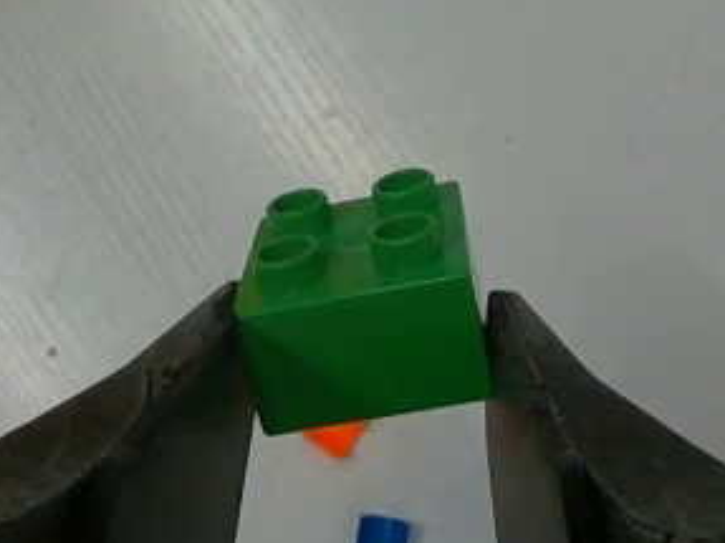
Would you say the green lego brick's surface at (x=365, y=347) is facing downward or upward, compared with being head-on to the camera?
Downward.

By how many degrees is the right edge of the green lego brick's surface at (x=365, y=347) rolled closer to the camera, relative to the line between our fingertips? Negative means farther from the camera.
-1

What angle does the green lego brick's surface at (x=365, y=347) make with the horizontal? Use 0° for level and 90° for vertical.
34 degrees.

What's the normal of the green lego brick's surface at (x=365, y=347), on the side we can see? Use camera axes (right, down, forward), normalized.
x=-0.02, y=0.49, z=-0.87

